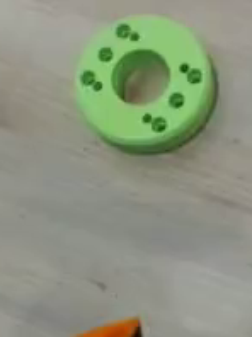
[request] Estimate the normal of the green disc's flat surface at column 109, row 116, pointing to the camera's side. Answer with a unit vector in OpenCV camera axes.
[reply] x=-0.30, y=-0.32, z=-0.90
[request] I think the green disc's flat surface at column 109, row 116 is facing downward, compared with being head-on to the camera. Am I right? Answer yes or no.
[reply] No.
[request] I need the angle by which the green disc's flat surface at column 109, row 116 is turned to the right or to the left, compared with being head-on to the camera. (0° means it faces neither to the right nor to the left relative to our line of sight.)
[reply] 20° to the left.
